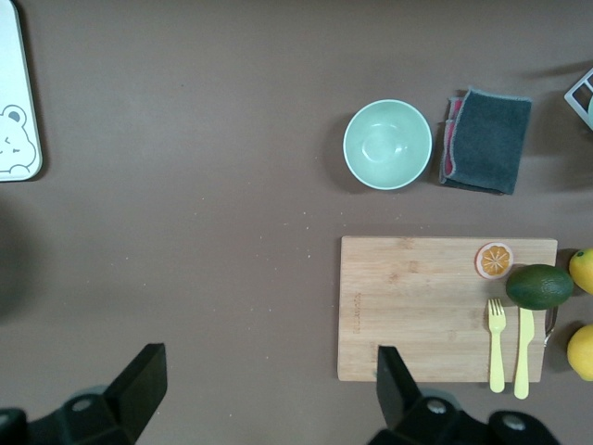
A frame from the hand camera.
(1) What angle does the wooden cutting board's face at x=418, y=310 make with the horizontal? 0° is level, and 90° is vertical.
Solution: 1 deg
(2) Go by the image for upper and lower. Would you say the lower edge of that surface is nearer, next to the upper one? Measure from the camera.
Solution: nope
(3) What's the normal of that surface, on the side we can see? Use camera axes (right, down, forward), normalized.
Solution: [-0.03, 0.16, -0.99]
